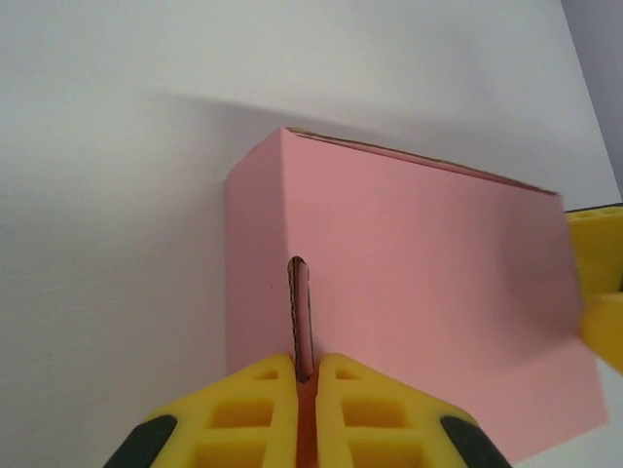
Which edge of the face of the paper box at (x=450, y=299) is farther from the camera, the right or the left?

Right

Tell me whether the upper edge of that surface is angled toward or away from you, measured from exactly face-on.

Away

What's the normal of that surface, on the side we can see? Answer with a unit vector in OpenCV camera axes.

[0.53, -0.21, -0.82]

